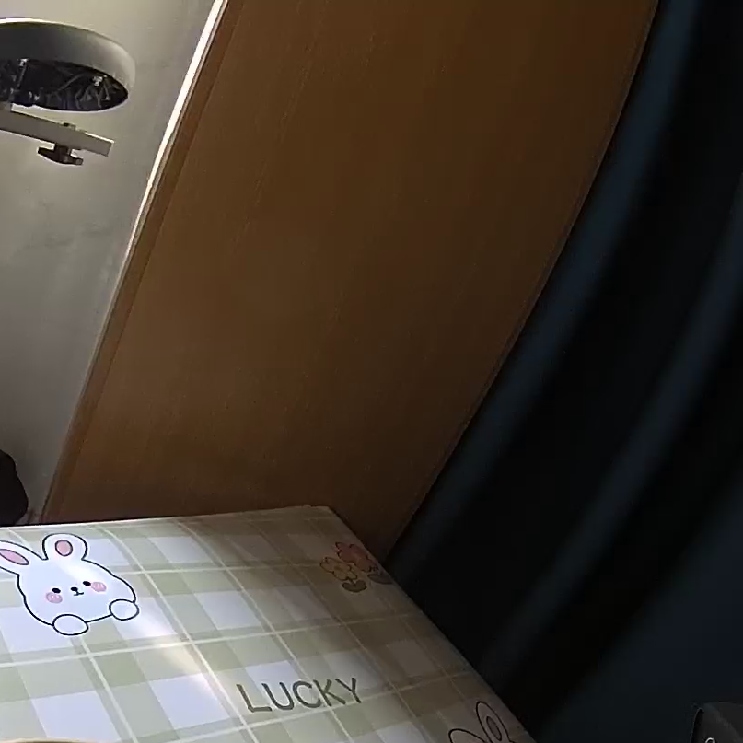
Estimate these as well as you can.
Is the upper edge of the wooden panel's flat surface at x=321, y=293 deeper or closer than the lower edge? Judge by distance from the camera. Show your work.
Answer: Normal (right, down, forward): x=0.29, y=0.36, z=-0.89
Result: closer
